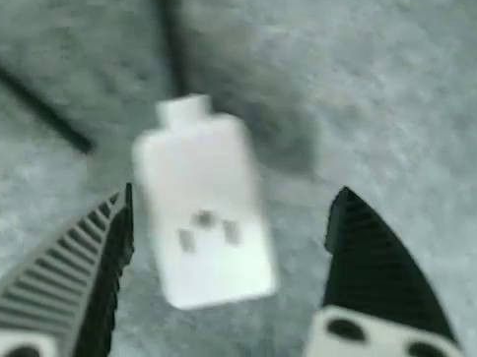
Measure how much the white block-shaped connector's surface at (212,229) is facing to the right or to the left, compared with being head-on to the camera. right by 1°
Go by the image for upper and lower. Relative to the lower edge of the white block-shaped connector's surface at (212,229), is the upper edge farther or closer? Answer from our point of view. closer
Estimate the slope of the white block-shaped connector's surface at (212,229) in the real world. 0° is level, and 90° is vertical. 4°
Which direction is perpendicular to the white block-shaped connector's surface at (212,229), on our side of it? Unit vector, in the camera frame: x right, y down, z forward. x=0.08, y=0.32, z=-0.94
